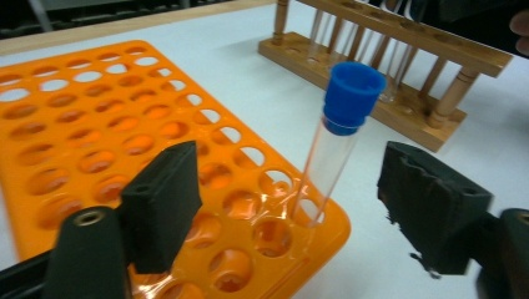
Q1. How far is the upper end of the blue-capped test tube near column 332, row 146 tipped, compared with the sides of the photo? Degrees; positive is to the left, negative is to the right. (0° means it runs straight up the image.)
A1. -21

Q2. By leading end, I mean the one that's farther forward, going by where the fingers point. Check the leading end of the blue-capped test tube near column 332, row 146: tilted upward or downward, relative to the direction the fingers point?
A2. Down.

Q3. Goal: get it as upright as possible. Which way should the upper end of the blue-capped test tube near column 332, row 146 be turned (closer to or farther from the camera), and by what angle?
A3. Turn it farther from the camera by 3 degrees.

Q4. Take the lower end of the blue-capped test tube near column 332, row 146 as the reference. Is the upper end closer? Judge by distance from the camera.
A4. Yes.

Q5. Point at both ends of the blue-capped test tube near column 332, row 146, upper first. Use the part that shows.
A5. column 363, row 64 and column 301, row 224

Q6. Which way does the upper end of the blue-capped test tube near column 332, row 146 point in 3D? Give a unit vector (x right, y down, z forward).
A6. x=0.08, y=-0.68, z=-0.73

